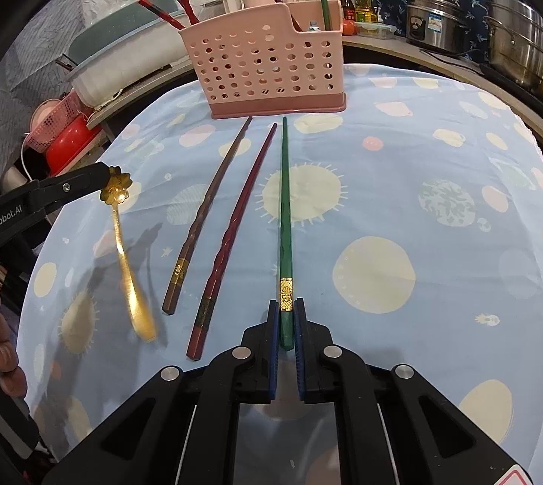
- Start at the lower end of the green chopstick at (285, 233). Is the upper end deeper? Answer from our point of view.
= Yes
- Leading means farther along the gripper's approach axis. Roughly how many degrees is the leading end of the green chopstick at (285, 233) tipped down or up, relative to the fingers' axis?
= 43 degrees up
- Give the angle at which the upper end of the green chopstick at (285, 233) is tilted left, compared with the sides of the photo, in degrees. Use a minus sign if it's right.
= 0
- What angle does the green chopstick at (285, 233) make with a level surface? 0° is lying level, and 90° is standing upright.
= 2 degrees
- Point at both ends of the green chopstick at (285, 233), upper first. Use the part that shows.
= (284, 116) and (286, 350)
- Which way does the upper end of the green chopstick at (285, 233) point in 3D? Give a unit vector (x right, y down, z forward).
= (0.03, -0.83, 0.56)
